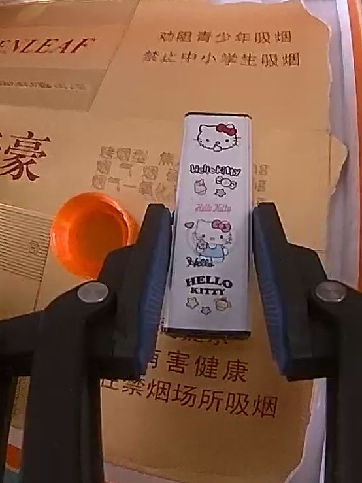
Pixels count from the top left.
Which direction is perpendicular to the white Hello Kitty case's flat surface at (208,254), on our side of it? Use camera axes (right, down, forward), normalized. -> [-0.14, -0.20, -0.97]
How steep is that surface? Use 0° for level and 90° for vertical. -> 5 degrees
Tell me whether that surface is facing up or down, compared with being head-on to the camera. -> Up
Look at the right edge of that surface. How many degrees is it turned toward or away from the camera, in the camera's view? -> Toward the camera by 5 degrees
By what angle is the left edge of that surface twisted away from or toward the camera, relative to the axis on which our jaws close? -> Away from the camera by 4 degrees
